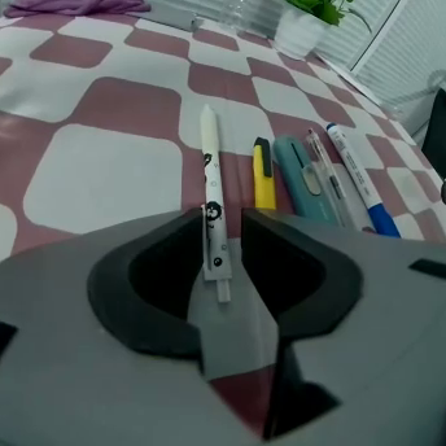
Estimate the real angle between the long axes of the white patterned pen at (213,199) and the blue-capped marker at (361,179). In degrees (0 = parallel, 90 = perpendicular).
3 degrees
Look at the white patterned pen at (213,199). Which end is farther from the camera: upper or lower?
the upper end
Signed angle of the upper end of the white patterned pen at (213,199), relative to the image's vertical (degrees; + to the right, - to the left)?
-4
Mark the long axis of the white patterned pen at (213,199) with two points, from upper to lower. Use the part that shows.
(208,105) and (221,303)
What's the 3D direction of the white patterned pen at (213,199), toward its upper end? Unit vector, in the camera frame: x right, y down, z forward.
(-0.09, -0.95, 0.29)
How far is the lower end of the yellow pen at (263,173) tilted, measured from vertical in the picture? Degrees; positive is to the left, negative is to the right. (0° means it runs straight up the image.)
-5
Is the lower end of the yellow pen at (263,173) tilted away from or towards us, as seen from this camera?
towards us
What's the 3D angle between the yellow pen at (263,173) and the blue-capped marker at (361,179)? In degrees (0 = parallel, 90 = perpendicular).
8 degrees
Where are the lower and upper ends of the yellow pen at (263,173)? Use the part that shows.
(266,210) and (260,137)
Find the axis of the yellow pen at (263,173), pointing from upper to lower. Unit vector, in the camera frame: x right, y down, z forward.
(-0.04, 0.98, -0.22)
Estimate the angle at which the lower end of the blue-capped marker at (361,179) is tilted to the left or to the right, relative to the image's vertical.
27 degrees to the right
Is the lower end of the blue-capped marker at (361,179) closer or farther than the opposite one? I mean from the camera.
closer
